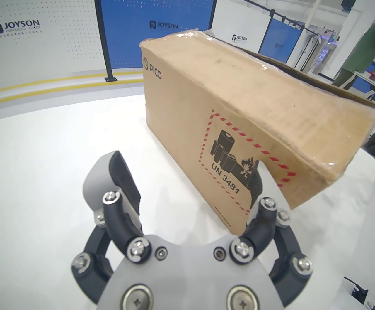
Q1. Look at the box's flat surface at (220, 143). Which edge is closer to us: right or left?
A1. right

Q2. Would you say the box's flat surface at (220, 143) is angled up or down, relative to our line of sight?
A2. down

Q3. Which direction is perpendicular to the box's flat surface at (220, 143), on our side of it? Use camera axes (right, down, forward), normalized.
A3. x=-0.80, y=0.36, z=-0.48

